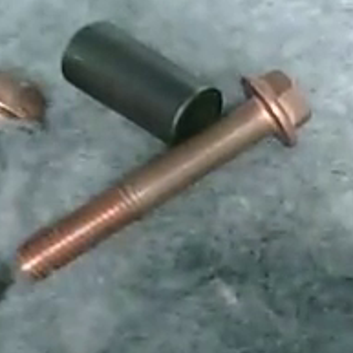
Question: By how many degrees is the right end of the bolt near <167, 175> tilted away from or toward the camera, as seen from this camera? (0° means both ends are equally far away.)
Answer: 1° away.

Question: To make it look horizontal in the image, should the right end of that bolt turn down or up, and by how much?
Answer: Turn it 33° down.

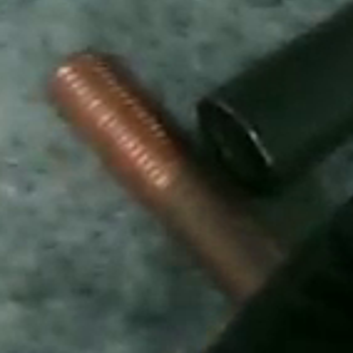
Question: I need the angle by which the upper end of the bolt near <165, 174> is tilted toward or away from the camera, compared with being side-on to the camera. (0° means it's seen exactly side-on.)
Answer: 25° away.

